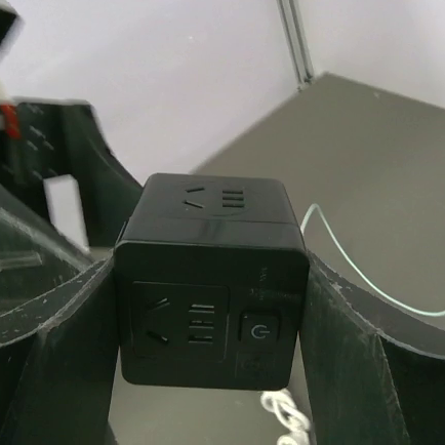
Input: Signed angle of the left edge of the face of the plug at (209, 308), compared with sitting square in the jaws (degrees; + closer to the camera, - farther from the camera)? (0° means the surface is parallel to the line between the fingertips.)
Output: -1
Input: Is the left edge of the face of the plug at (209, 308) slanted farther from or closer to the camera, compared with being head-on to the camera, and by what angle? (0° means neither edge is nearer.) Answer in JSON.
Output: {"direction": "farther", "degrees": 3}
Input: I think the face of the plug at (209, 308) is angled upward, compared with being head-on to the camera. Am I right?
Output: no
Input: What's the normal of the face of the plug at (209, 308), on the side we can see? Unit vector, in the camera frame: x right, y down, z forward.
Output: x=-0.01, y=0.40, z=-0.92
